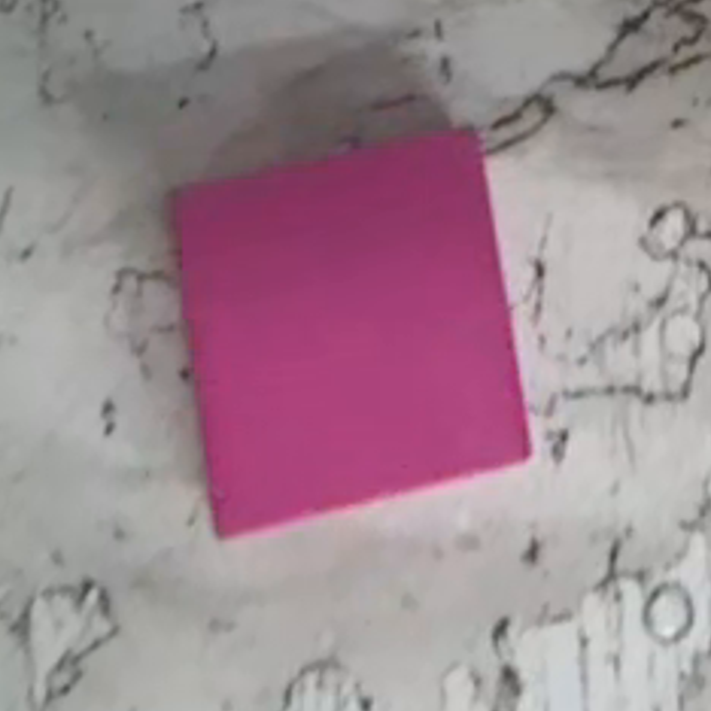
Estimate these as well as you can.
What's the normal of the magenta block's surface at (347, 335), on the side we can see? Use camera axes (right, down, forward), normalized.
[0.09, 0.10, -0.99]
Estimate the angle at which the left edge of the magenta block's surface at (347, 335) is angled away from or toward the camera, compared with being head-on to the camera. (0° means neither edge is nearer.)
5 deg toward the camera
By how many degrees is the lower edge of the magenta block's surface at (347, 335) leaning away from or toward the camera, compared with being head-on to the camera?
5 deg away from the camera
